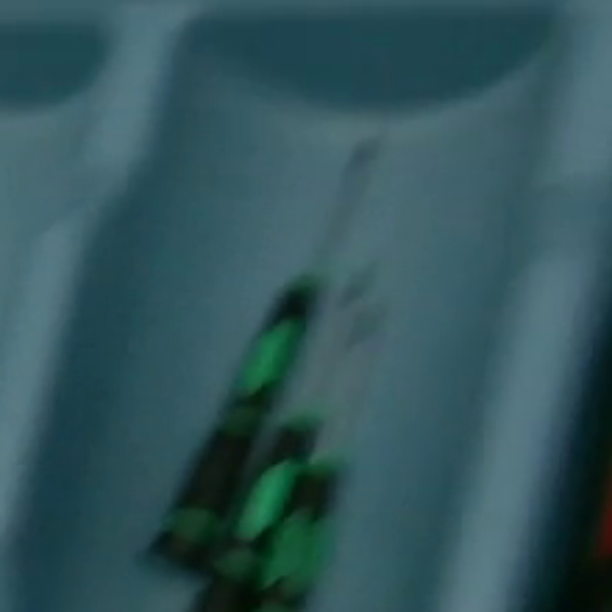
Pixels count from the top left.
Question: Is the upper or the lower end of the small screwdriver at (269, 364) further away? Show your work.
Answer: Ends: upper (380, 138); lower (171, 561)
Axis, lower to upper (right, down, forward): (0.37, -0.83, 0.41)
Result: the upper end

